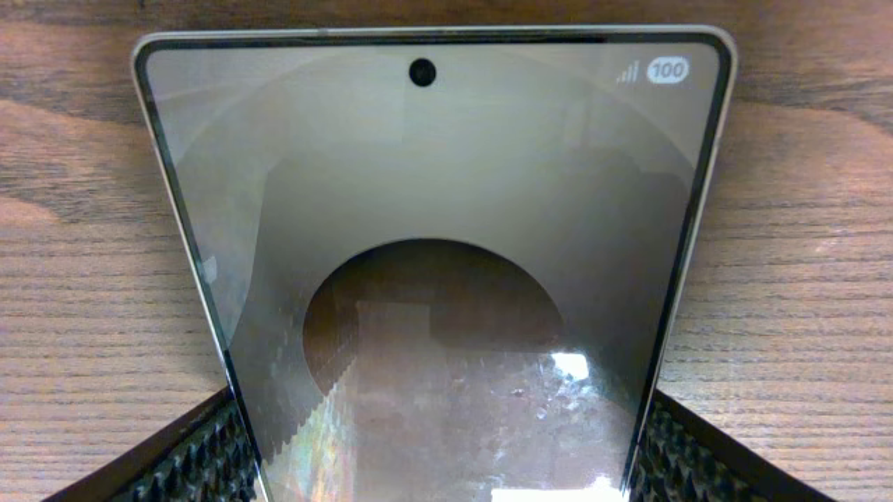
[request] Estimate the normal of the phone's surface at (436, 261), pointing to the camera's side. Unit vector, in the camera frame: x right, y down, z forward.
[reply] x=-0.03, y=0.47, z=-0.88
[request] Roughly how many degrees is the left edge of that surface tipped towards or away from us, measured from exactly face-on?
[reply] 3° away.
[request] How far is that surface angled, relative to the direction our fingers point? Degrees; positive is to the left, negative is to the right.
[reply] 1
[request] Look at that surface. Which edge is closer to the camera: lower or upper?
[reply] Upper.
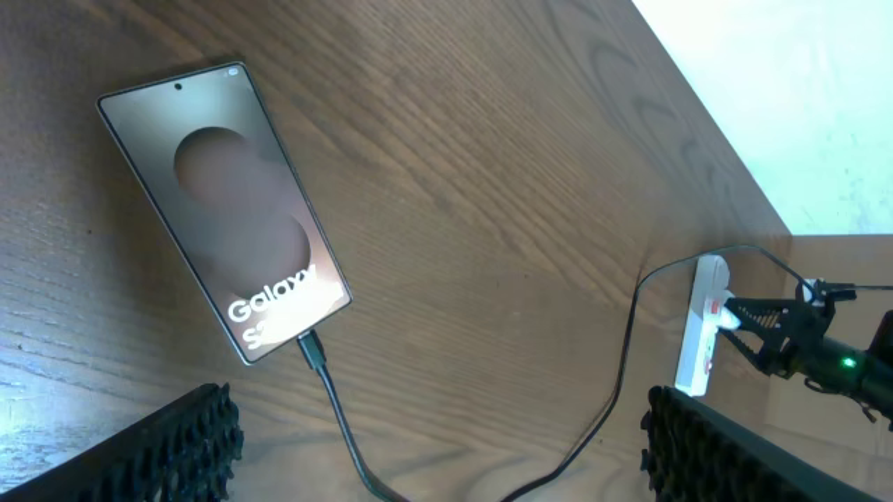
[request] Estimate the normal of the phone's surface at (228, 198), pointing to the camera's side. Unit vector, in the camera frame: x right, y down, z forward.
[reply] x=0.61, y=0.03, z=-0.79
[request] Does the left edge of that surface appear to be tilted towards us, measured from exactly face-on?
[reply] Yes.
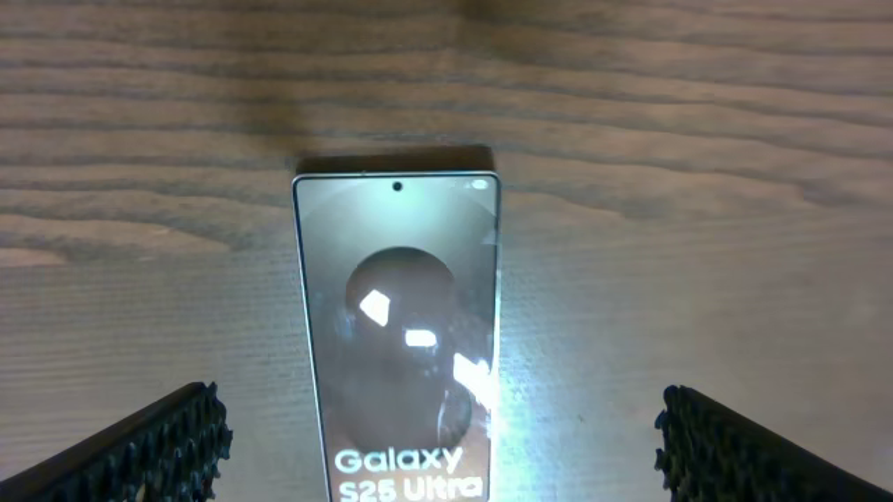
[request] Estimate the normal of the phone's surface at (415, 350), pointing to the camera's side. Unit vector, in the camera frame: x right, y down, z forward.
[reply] x=0.08, y=0.31, z=-0.95
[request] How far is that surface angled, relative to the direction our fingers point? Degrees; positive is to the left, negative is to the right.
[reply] -5
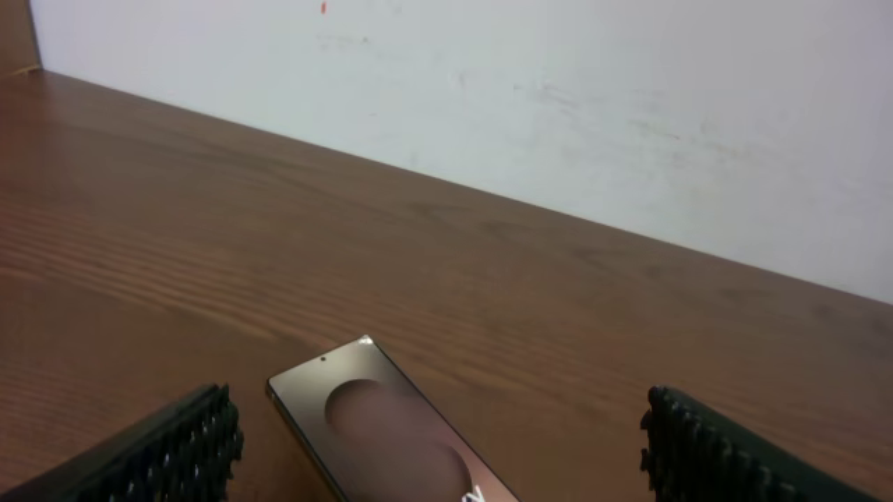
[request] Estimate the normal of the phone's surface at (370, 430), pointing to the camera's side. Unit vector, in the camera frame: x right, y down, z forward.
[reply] x=0.24, y=-0.81, z=-0.53
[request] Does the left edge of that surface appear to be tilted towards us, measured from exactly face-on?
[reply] Yes.
